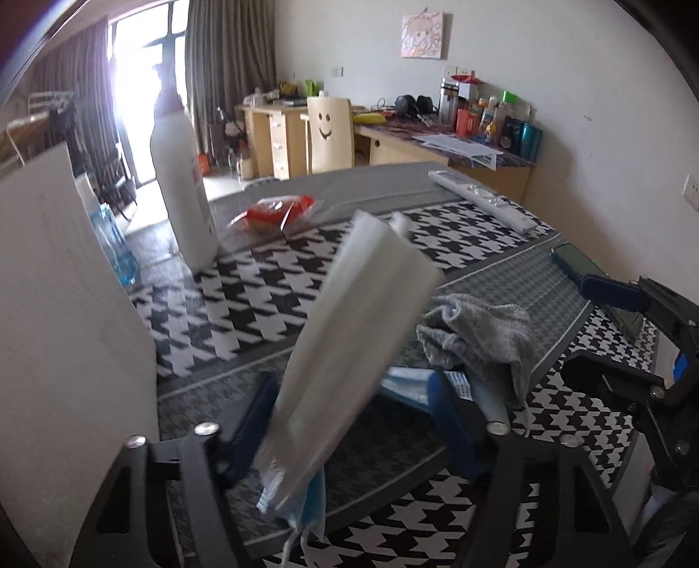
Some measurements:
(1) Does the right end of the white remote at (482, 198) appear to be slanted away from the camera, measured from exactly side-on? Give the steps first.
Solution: Ends: right (533, 231); left (429, 170)
Axis, left to right (right, down, forward): (0.51, 0.59, -0.63)
Result: no
